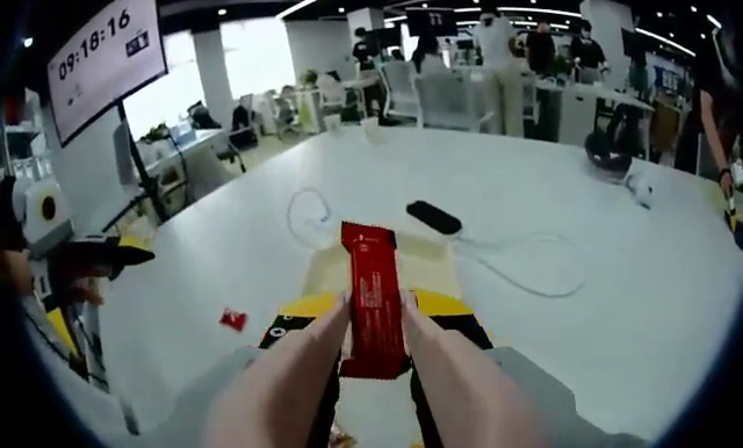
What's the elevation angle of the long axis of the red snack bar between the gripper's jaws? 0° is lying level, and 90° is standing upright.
13 degrees

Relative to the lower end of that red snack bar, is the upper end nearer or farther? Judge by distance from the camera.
Farther

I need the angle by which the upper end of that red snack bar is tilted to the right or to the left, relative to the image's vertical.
Left by 3 degrees

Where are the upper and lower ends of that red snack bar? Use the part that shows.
(371, 220) and (379, 380)

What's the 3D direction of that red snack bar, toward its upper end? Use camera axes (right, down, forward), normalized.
x=-0.03, y=-0.77, z=0.64

